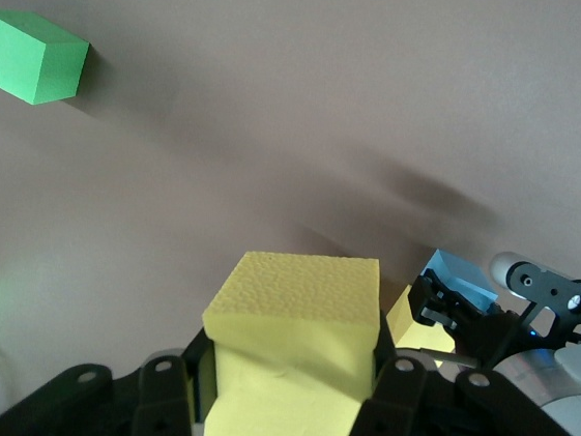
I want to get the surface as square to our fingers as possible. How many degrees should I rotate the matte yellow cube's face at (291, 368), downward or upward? turn it 8° up
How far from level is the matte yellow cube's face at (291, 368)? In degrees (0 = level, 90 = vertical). 10°
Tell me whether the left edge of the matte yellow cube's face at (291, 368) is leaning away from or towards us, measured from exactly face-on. away
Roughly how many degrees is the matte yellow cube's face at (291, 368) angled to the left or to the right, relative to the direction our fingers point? 6° left
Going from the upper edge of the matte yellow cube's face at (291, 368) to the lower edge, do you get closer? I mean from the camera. no
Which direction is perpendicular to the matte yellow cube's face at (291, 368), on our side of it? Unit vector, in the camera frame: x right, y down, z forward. x=-0.17, y=0.28, z=-0.94
